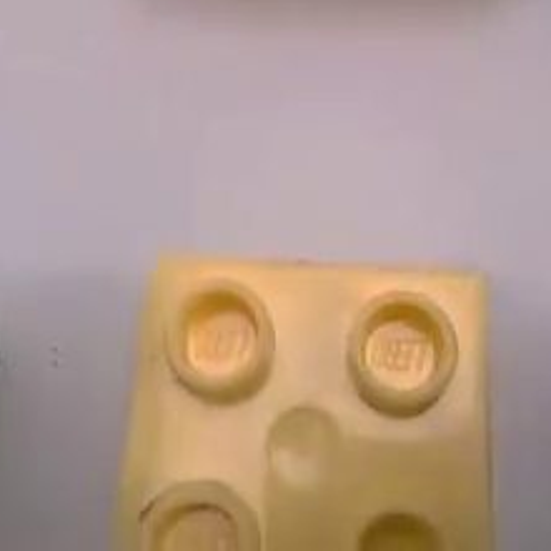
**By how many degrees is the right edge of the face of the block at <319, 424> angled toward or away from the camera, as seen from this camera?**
0°.

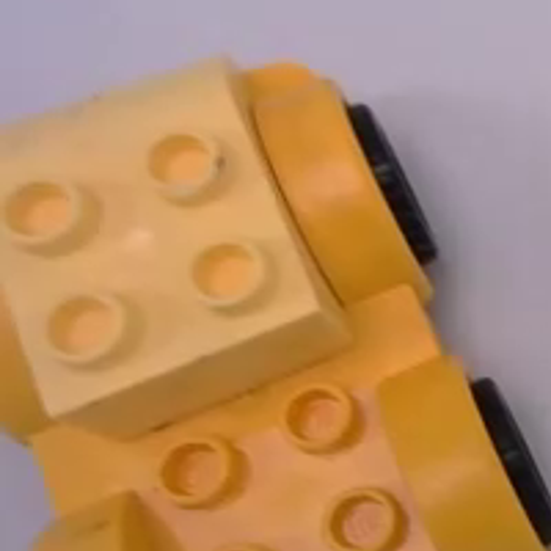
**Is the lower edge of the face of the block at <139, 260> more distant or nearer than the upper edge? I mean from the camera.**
Nearer.

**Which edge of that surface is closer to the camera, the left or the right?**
The right edge.

